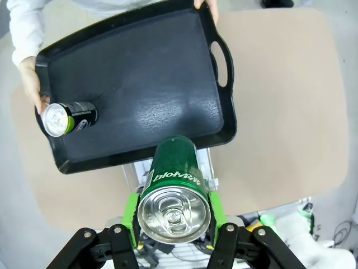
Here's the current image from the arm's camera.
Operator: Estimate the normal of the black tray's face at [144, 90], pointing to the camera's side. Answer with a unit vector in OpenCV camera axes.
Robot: x=-0.08, y=0.17, z=-0.98
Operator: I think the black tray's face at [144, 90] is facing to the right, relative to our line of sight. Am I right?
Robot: No.
